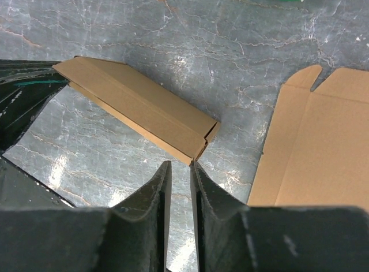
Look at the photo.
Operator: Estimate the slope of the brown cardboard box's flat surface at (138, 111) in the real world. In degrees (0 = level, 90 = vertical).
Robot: 65 degrees
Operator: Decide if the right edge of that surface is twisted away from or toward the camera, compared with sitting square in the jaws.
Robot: away
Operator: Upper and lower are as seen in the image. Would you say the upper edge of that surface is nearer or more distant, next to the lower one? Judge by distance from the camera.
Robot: more distant
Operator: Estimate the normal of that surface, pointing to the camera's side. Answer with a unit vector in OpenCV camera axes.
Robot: x=0.38, y=-0.62, z=-0.68
